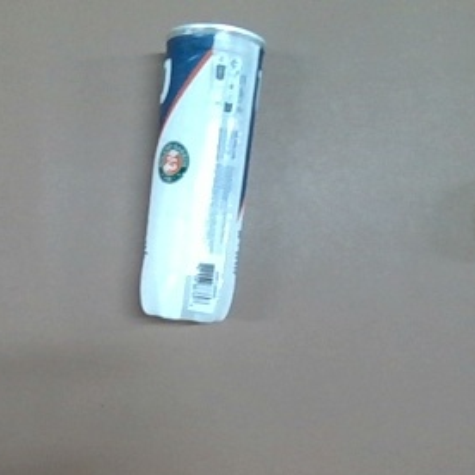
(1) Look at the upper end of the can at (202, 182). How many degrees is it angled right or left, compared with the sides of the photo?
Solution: 6° right.
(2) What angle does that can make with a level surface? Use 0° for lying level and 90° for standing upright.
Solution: 1°.
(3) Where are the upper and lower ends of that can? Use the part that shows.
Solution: (220, 24) and (186, 321)
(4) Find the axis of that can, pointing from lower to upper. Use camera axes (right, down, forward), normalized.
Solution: [0.11, -0.99, 0.03]
